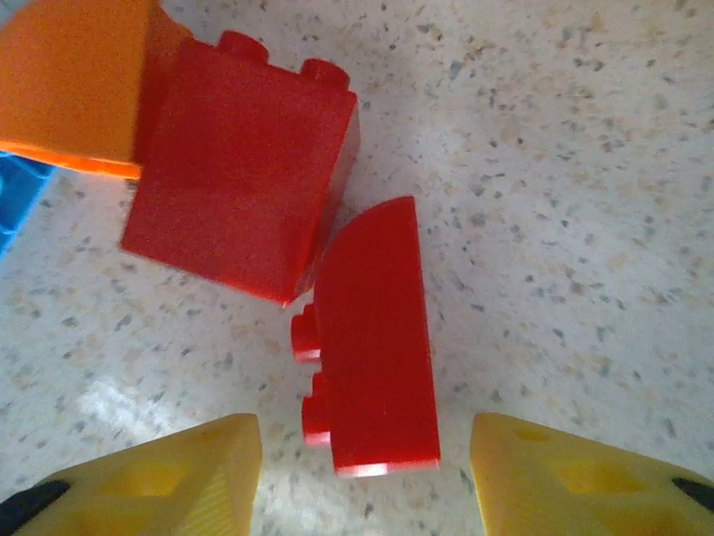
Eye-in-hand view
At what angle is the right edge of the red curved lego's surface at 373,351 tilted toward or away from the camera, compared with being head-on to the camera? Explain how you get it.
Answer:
Normal (right, down, forward): [-0.08, 0.04, -1.00]
Result: 3° toward the camera
